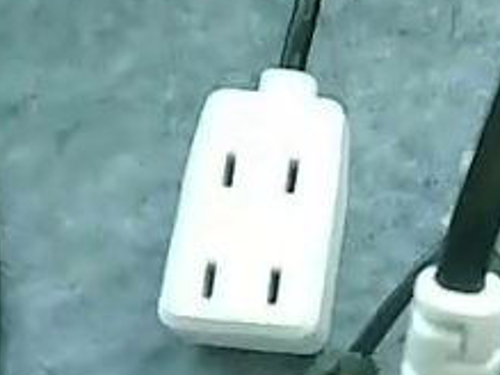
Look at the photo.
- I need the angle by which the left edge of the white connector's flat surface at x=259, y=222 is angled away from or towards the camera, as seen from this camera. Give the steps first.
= Normal (right, down, forward): [-0.21, -0.38, -0.90]
Result: 12 degrees away
